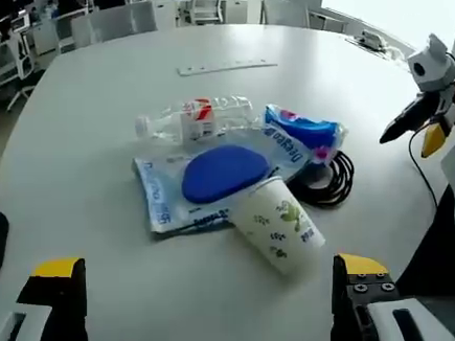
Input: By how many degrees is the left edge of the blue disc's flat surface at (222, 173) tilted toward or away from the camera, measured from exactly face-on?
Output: away from the camera by 1 degree
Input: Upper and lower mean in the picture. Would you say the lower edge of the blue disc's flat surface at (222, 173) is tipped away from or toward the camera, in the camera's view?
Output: toward the camera
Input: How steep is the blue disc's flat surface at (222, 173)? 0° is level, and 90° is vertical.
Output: 5 degrees
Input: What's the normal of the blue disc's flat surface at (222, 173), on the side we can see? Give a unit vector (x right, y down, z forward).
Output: x=0.00, y=-0.64, z=-0.77
